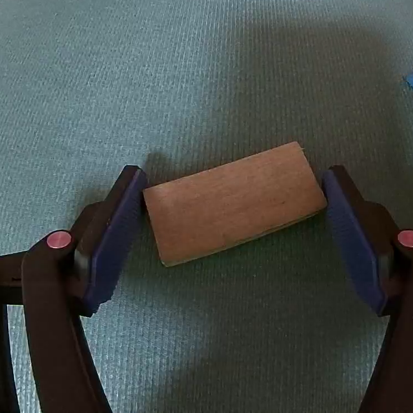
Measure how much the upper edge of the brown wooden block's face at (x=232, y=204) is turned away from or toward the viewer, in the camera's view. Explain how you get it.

Normal (right, down, forward): [-0.03, -0.27, -0.96]
Result: 16 deg away

